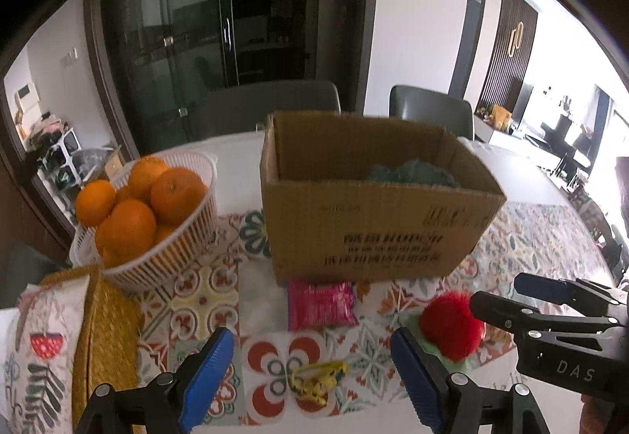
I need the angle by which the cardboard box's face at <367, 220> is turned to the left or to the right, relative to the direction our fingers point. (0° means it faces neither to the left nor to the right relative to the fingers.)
4 degrees to the right
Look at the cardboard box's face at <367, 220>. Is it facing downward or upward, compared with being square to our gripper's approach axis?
downward
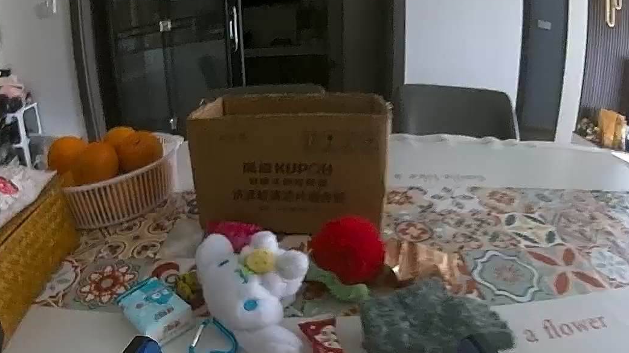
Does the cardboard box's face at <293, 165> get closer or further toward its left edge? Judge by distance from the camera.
further
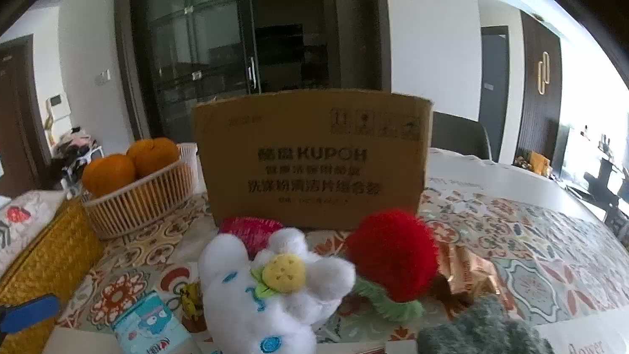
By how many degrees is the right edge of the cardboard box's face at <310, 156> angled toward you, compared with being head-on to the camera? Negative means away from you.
6
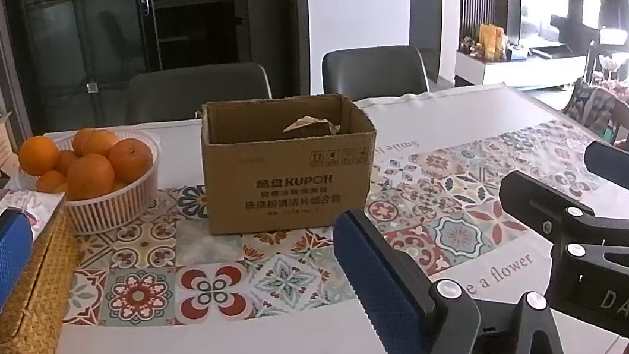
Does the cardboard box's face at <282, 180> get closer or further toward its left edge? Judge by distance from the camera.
closer
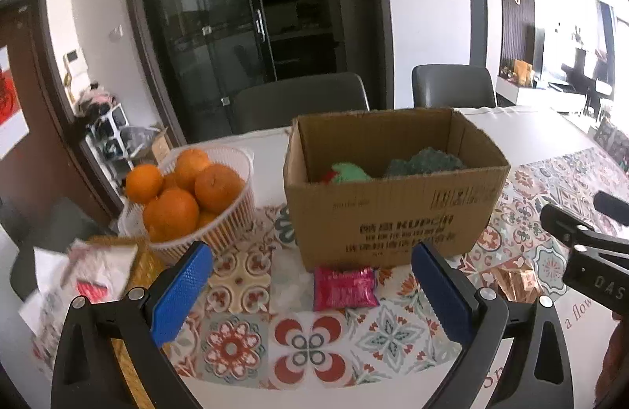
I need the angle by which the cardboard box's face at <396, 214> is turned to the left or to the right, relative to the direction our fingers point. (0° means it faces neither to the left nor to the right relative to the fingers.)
3 degrees to the left
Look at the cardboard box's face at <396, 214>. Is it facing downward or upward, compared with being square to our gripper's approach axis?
downward
